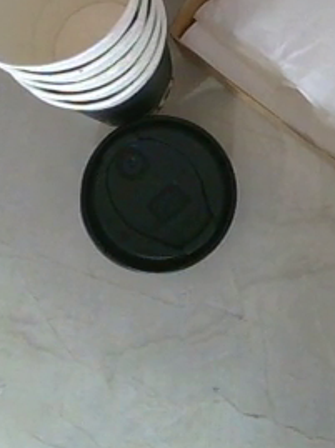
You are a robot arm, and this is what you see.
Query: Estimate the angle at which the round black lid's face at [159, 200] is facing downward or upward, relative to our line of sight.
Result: 3° up.
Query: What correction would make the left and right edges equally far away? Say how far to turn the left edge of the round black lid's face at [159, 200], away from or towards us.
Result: 0°.
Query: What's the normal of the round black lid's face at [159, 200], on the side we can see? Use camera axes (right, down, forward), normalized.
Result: x=0.01, y=-0.01, z=-1.00
